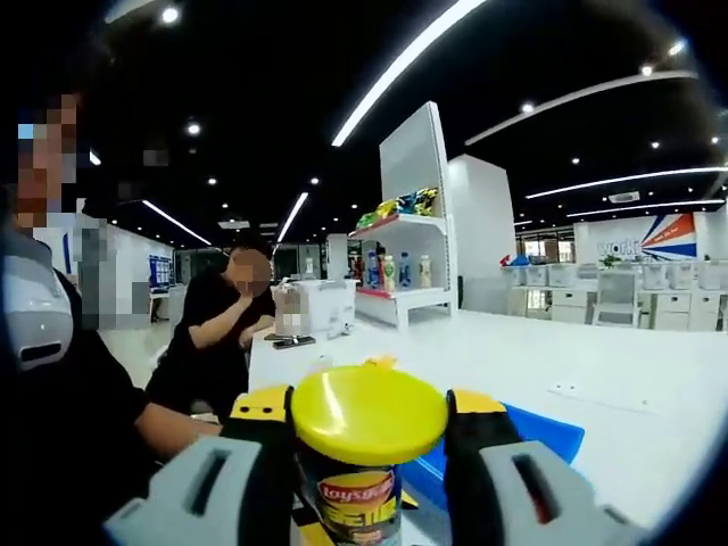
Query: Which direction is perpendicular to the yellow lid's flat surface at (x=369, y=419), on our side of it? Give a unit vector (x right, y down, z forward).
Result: [0.07, -0.98, -0.17]
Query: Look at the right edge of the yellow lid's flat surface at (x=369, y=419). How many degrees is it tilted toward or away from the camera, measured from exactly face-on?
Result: 6° away from the camera
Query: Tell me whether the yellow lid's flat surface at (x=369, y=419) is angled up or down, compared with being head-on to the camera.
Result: up
